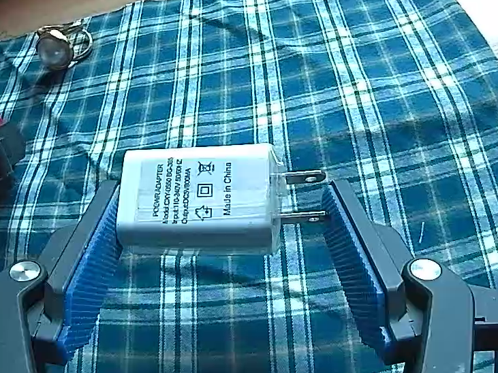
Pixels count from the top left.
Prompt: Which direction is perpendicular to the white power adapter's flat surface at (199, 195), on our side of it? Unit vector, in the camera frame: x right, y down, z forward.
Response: [-0.06, -0.38, -0.92]

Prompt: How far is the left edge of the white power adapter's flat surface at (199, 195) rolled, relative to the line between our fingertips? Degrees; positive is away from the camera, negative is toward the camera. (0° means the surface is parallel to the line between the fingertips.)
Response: 6

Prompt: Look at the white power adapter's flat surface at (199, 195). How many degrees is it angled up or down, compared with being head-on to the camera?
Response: up by 22°

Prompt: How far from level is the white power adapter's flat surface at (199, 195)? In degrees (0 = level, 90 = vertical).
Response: 8°

